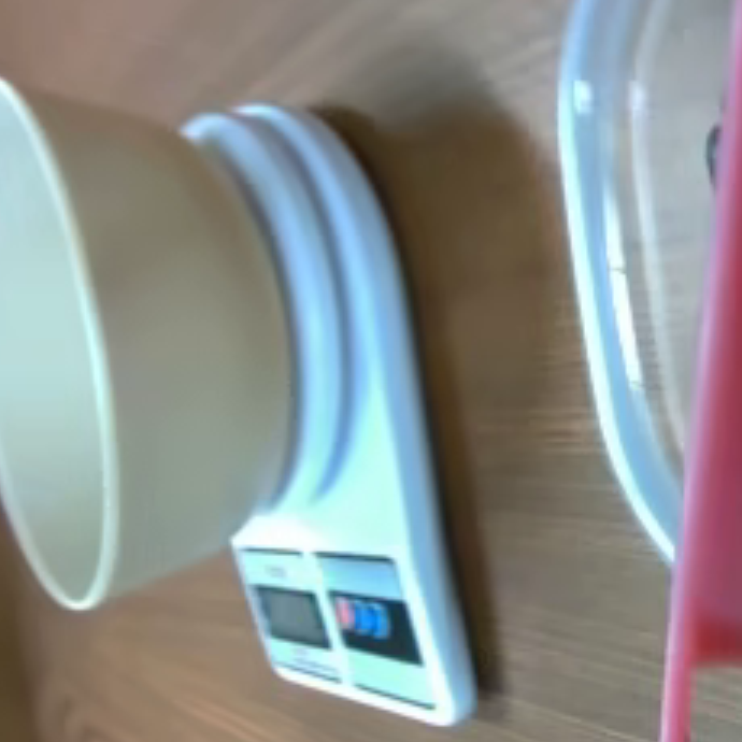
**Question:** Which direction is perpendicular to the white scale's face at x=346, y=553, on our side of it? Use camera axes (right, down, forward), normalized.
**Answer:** x=-0.86, y=0.22, z=-0.47

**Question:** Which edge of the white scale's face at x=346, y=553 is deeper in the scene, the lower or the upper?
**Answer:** The lower edge

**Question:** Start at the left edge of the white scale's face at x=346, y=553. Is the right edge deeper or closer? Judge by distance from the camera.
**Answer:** Closer

